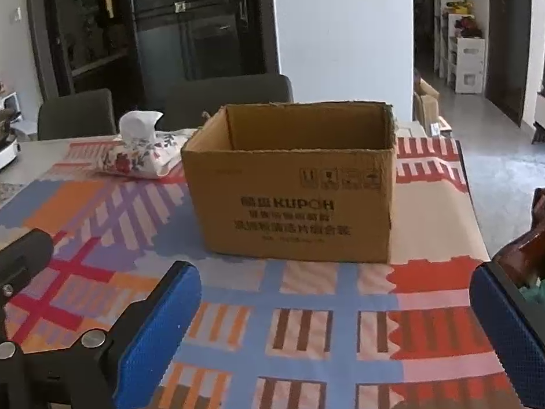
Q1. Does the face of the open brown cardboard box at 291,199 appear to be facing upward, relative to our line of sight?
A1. no

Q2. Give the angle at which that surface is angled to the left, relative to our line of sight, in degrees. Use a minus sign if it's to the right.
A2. 15

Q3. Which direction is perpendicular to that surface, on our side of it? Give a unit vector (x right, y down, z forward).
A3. x=-0.26, y=0.58, z=-0.77

